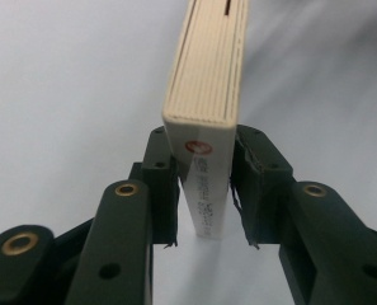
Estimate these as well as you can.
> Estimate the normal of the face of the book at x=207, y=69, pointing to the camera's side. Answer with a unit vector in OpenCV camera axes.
[-0.06, -0.37, -0.92]
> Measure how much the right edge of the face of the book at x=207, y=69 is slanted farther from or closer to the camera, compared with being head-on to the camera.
Closer by 1°.
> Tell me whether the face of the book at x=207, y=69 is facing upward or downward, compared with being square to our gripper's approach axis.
Up.
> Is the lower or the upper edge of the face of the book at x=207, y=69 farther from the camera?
Upper.
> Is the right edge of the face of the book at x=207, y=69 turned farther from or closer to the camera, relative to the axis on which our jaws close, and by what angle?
Closer by 4°.
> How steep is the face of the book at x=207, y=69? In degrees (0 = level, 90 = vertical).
6°.
